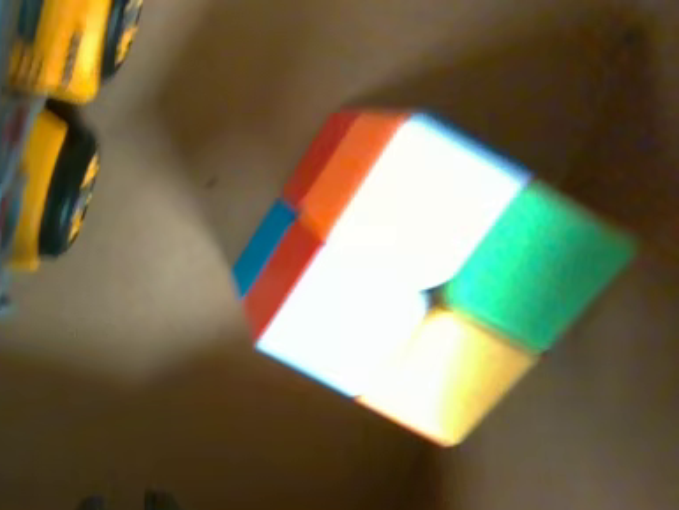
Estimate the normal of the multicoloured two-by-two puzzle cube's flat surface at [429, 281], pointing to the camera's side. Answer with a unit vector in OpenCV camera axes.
x=0.24, y=0.25, z=-0.94
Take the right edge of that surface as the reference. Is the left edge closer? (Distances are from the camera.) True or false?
true
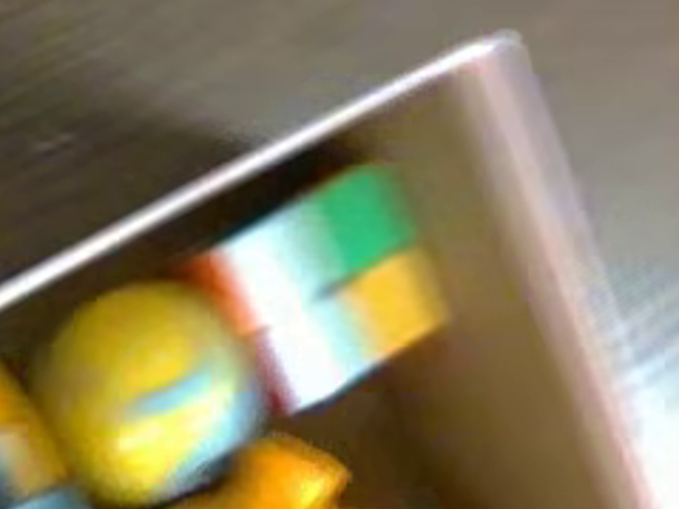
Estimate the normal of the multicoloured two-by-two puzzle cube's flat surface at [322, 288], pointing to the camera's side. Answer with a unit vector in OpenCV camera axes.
x=0.46, y=-0.13, z=-0.88
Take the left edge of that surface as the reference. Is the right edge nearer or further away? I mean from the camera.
further away
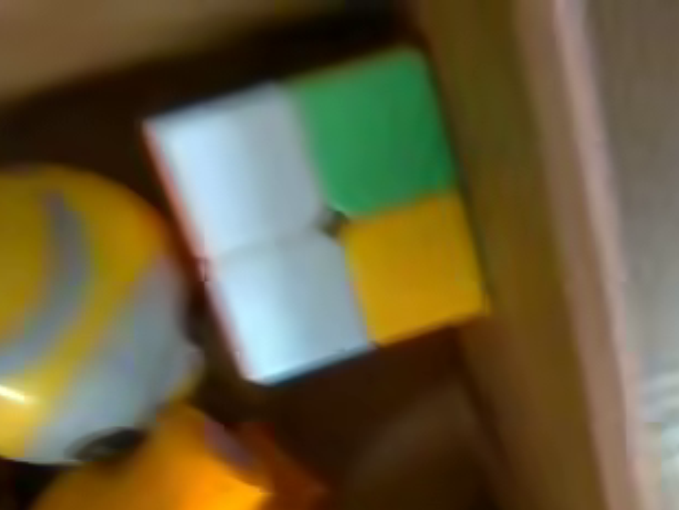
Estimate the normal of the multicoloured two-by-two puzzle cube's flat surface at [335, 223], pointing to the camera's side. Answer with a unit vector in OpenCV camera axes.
x=0.06, y=0.09, z=-0.99
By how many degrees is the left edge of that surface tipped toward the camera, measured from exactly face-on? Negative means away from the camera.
3
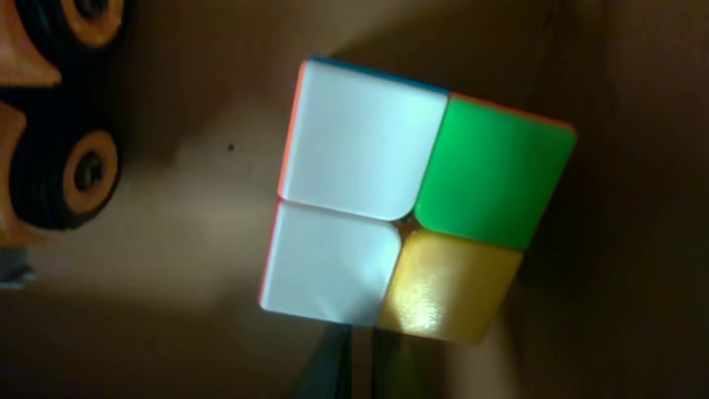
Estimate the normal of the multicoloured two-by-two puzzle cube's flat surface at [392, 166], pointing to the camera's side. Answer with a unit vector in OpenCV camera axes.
x=0.01, y=0.34, z=-0.94
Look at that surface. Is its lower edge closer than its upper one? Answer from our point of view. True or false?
false
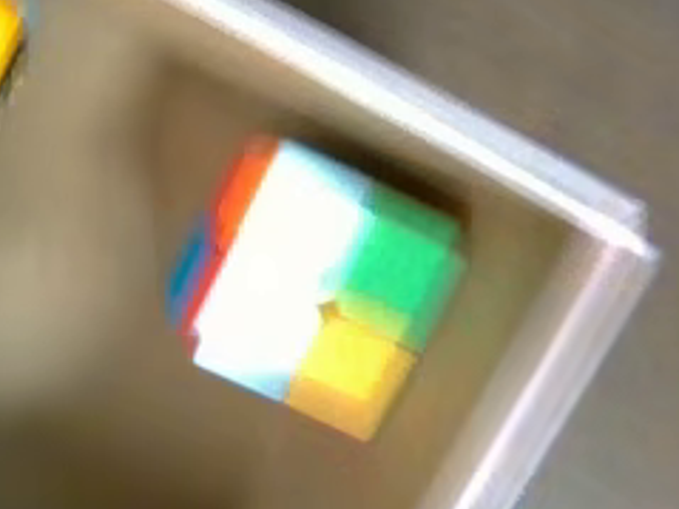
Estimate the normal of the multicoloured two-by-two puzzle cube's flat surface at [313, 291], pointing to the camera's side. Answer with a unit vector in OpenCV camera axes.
x=0.26, y=0.11, z=-0.96
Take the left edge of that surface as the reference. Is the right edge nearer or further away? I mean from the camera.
further away
